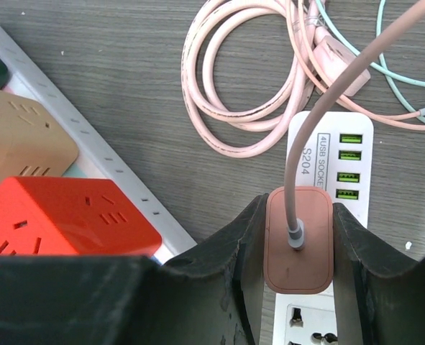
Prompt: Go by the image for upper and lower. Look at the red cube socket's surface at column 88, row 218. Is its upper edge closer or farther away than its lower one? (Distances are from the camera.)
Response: farther away

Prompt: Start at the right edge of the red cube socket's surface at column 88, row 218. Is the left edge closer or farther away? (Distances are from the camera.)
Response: closer

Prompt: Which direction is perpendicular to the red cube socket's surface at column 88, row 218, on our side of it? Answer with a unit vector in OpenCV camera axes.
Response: [0.62, -0.73, -0.28]

